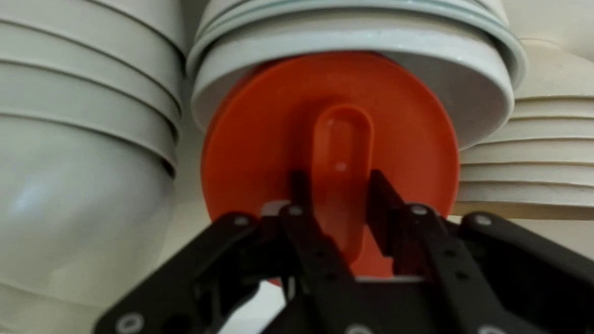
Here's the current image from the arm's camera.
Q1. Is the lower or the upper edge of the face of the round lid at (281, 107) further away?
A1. the lower edge

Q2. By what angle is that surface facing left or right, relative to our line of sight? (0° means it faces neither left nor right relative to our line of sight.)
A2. right by 6 deg

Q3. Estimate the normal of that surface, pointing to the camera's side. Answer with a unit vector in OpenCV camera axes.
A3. [0.14, 0.43, -0.89]

